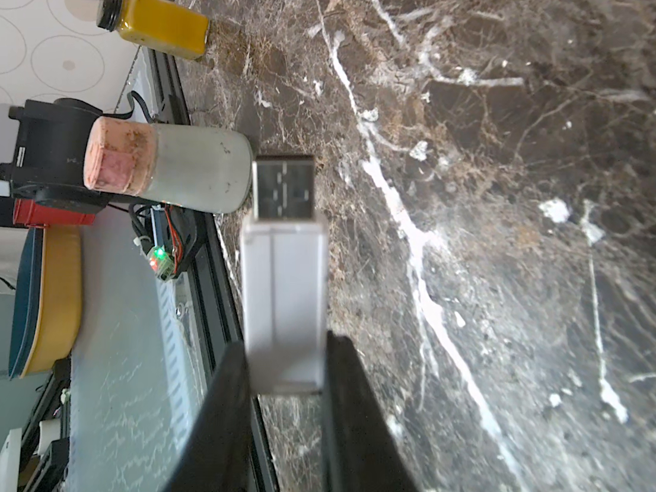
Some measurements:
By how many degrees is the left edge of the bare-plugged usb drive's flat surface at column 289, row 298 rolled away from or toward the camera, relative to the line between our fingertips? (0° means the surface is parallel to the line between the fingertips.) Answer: 4 degrees away
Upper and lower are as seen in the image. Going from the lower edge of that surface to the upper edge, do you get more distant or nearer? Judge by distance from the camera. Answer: nearer
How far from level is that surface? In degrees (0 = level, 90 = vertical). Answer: 55 degrees
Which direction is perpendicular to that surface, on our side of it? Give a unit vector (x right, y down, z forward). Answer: [0.02, 0.49, -0.87]
